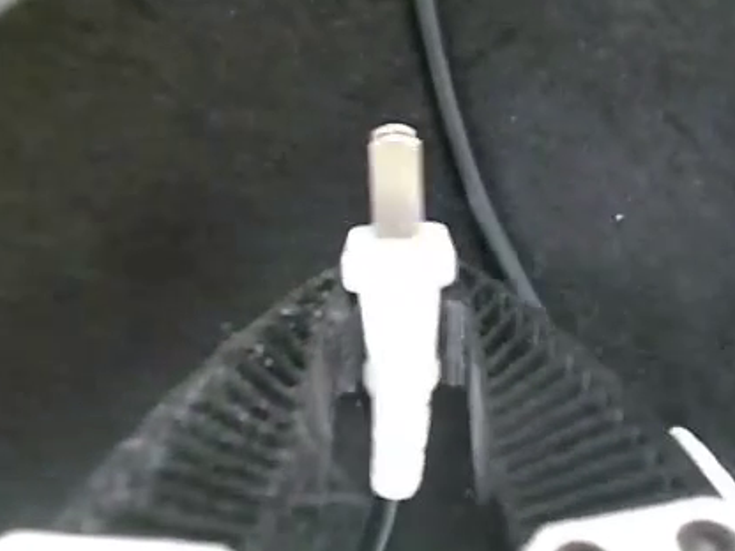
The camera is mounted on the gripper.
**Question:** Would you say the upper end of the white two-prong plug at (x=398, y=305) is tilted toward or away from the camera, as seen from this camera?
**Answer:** toward

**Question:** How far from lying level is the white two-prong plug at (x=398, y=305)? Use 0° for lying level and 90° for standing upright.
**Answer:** 0°

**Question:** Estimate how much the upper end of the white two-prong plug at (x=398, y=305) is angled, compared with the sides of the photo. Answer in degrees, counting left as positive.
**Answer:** 1

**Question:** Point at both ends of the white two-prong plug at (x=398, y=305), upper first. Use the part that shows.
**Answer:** (x=396, y=124) and (x=400, y=500)

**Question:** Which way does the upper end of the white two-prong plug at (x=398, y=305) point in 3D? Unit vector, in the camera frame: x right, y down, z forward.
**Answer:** x=-0.02, y=-0.96, z=-0.28

